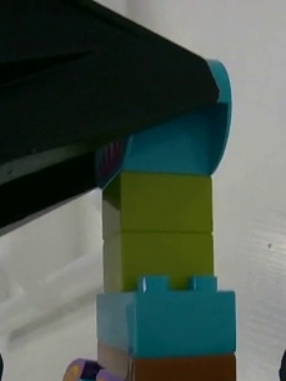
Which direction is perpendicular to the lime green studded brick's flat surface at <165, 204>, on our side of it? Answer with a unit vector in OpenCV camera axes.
[0.19, -0.21, -0.96]

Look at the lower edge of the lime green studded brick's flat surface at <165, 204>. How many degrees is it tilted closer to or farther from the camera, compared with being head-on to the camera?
11° closer to the camera

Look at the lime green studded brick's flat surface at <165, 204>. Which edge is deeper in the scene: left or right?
The right edge

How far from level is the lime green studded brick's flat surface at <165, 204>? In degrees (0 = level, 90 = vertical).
56°

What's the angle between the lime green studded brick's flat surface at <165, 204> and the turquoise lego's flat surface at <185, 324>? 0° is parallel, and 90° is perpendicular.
1°

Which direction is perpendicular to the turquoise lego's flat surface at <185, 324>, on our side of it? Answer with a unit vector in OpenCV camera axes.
[0.21, -0.22, -0.95]

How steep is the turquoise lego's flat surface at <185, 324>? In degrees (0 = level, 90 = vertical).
57°

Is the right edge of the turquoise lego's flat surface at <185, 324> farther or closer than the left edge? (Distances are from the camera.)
Farther

